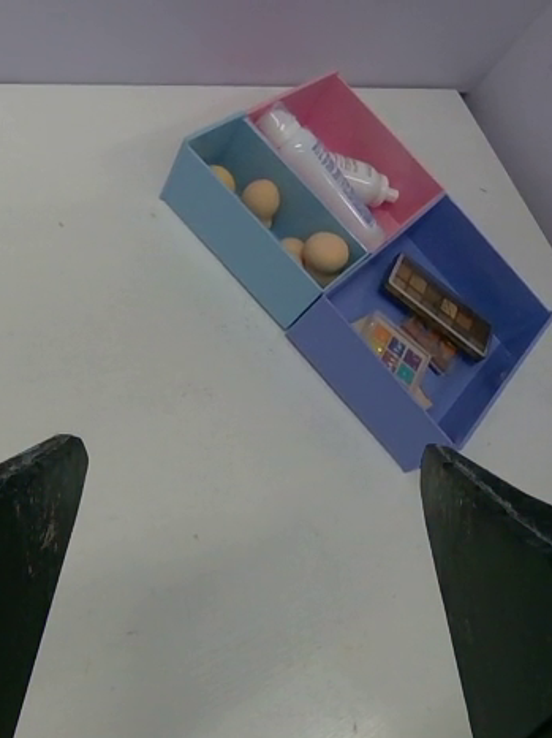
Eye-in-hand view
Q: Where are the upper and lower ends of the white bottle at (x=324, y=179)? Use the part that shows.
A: (x=267, y=110) and (x=379, y=246)
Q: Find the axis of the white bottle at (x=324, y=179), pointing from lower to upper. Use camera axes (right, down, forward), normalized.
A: (-0.67, -0.66, -0.35)
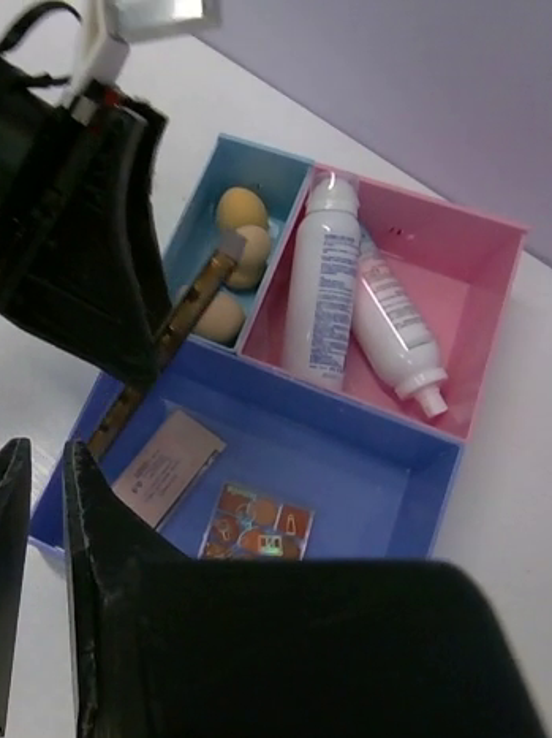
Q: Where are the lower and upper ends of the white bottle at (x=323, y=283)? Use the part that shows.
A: (x=311, y=387) and (x=335, y=174)
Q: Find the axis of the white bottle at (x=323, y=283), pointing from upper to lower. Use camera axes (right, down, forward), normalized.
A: (-0.11, 0.99, -0.11)
